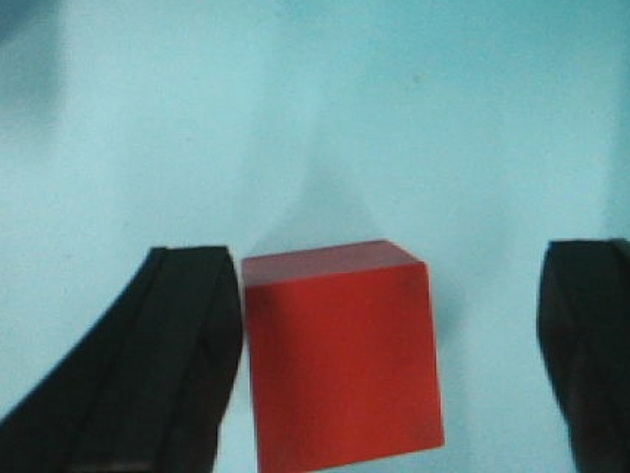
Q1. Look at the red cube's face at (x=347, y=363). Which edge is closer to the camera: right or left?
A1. left

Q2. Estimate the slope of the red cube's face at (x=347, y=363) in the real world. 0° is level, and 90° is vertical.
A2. 3°

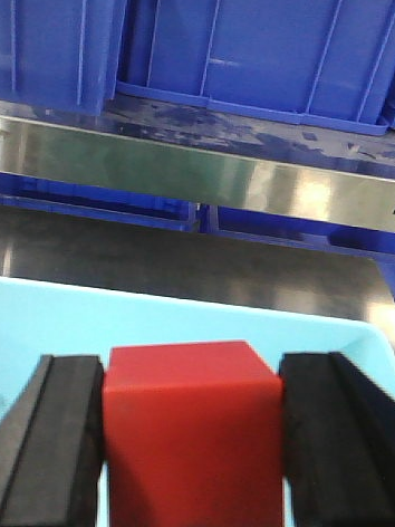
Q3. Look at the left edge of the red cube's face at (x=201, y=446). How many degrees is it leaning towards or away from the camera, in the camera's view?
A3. 6° towards

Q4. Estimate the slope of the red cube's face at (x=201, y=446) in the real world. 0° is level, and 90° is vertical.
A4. 62°

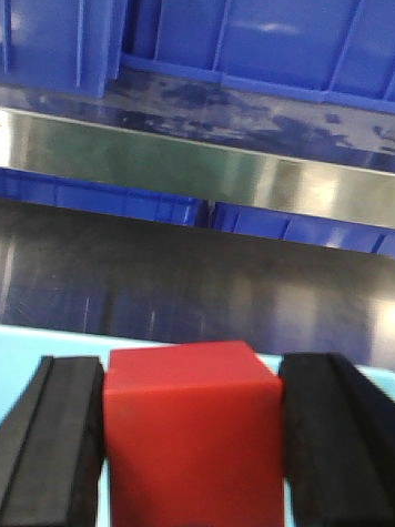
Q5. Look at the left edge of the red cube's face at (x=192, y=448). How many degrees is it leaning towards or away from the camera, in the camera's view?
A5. 8° towards

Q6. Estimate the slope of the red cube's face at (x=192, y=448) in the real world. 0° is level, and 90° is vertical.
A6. 61°

